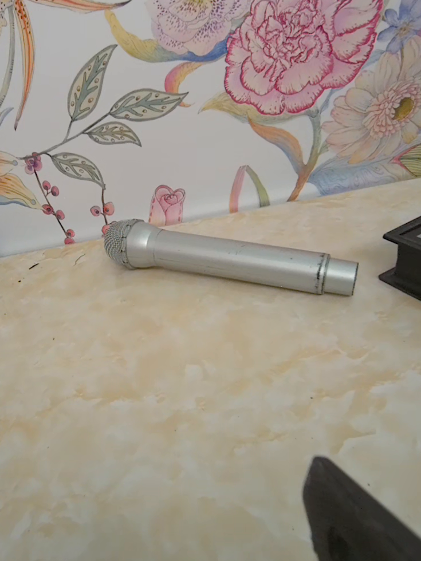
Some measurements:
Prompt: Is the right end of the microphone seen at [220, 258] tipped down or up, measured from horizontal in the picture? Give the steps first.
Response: Ends: right [355, 280]; left [103, 239]
Result: Down

